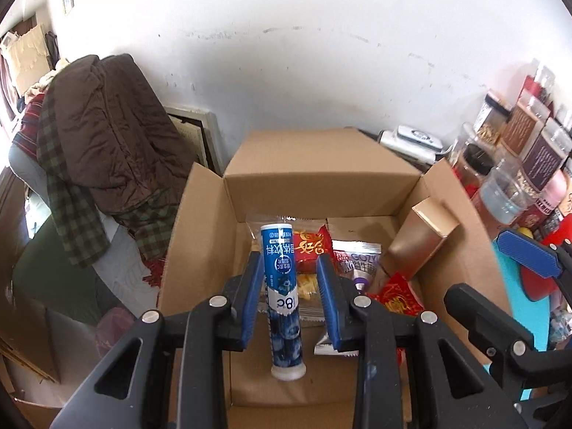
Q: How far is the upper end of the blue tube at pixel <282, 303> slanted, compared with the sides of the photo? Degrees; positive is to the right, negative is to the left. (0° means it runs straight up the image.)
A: -4
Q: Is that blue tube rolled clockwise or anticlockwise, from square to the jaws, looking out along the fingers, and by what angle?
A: Anticlockwise by 4 degrees
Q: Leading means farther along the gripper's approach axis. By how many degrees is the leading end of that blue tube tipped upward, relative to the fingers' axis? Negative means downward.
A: 61
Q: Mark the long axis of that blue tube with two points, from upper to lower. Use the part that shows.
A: <277, 223> and <288, 381>
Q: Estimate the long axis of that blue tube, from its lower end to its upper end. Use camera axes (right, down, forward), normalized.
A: [-0.06, -0.98, 0.17]
